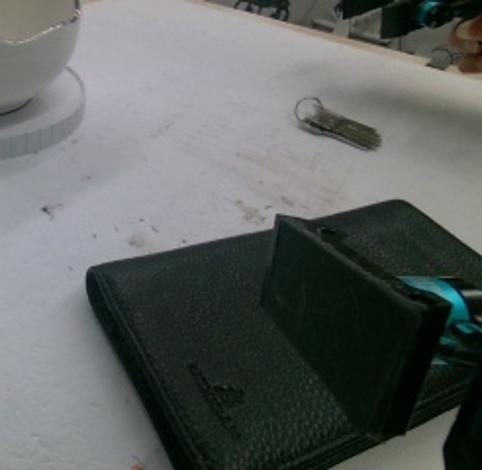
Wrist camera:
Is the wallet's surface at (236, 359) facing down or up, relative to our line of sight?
Up.
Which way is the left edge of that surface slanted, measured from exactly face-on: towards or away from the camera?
Towards the camera.
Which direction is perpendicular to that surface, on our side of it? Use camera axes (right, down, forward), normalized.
x=0.33, y=-0.73, z=-0.60
